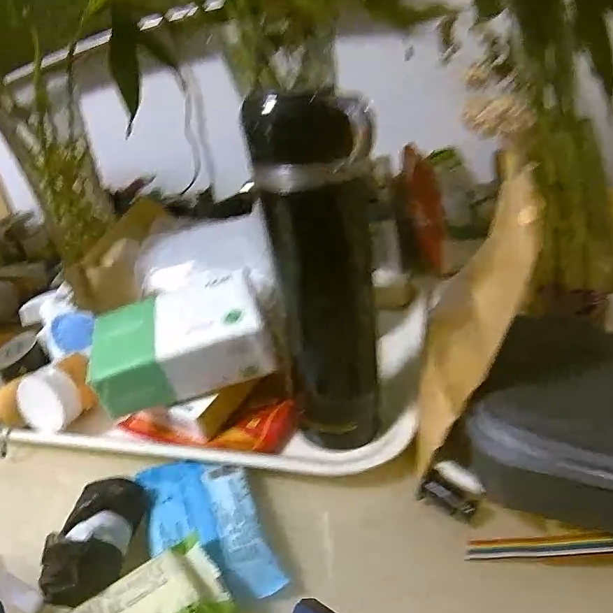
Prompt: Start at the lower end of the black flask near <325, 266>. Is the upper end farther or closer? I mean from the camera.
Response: closer

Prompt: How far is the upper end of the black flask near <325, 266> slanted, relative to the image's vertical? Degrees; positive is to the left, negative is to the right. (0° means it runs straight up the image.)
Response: 6

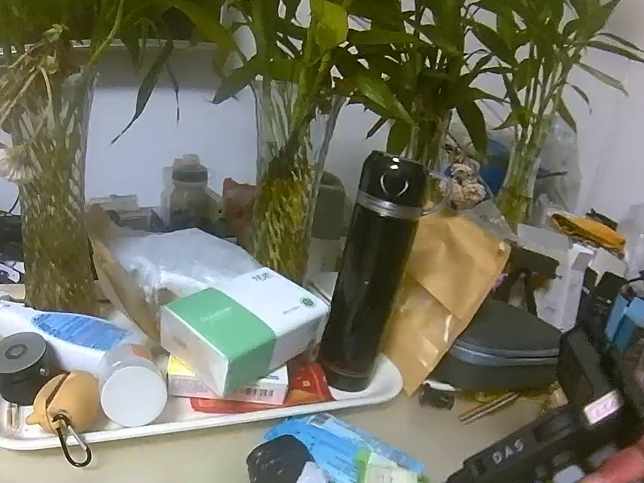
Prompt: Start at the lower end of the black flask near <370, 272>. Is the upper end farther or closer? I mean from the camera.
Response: closer

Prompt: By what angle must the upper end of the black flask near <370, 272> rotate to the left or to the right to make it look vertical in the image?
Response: turn it left by 14°

